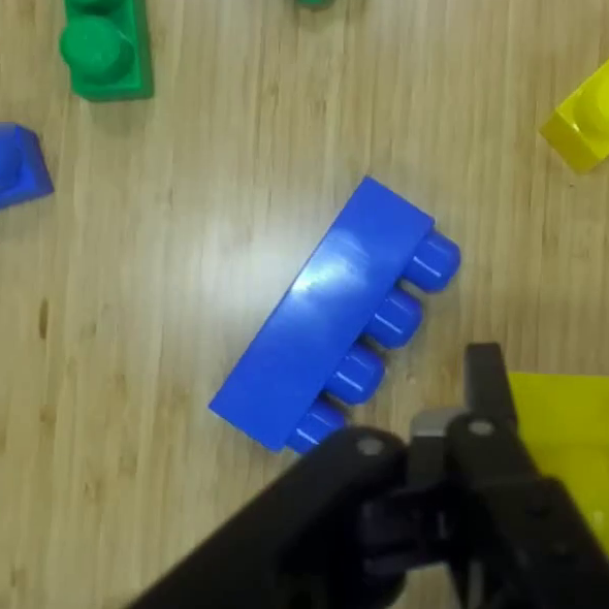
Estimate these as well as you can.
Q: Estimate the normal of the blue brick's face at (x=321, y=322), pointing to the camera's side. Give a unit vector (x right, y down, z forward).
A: [-0.09, 0.02, -1.00]
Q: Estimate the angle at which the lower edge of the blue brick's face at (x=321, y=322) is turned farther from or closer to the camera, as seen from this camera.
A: 2 degrees farther from the camera.
